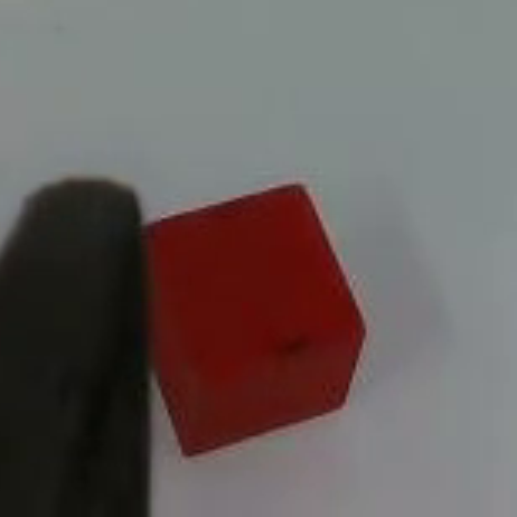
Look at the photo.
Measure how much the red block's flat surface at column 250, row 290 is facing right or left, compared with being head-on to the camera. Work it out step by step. Normal (right, down, forward): [0.10, -0.49, -0.86]
Result: 6° right
